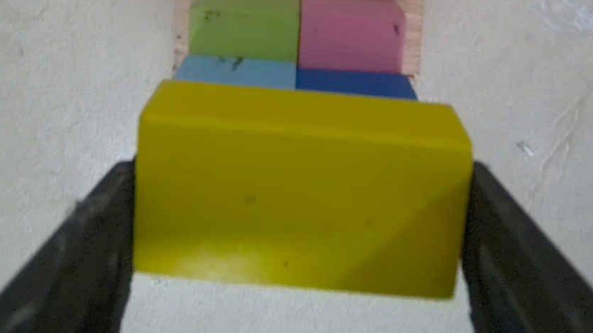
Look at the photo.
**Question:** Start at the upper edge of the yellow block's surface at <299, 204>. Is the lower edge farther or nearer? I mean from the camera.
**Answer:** farther

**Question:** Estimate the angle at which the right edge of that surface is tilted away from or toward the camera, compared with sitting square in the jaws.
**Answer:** 1 deg toward

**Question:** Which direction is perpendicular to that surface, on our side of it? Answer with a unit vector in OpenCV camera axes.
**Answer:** (-0.02, 0.47, -0.88)

